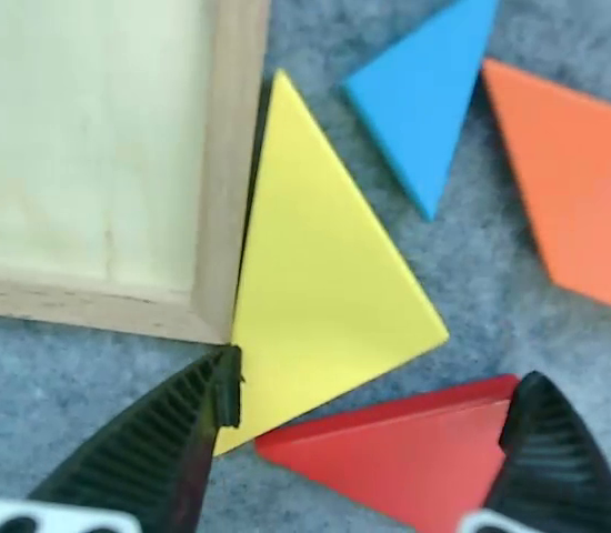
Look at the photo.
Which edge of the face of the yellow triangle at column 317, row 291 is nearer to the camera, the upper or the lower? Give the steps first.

Normal (right, down, forward): [-0.11, 0.37, -0.92]
Result: The upper edge.

